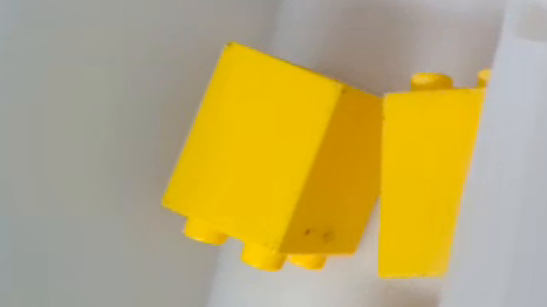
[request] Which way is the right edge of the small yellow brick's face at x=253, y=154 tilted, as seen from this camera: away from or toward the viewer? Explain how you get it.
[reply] Normal (right, down, forward): [-0.56, -0.10, -0.82]
Result: toward
